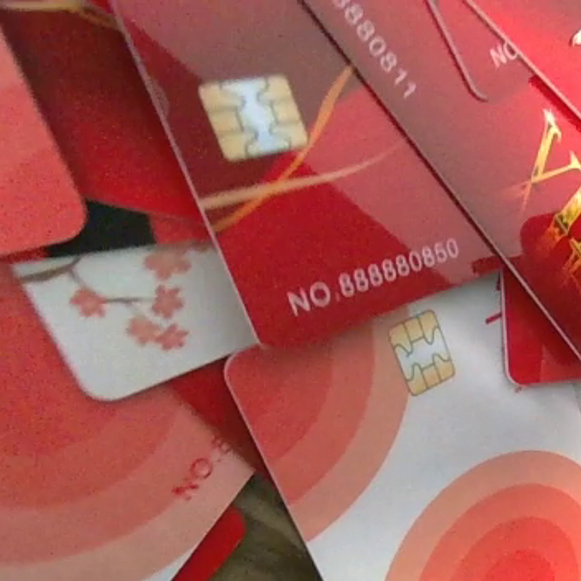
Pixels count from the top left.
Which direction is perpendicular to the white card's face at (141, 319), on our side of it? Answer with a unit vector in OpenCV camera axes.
[0.29, -0.08, -0.95]
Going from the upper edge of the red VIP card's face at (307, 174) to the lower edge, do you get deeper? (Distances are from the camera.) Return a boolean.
false
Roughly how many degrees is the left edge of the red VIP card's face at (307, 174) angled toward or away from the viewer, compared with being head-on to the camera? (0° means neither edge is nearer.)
21 degrees toward
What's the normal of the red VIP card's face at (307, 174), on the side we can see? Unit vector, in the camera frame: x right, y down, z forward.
[0.31, -0.07, -0.95]
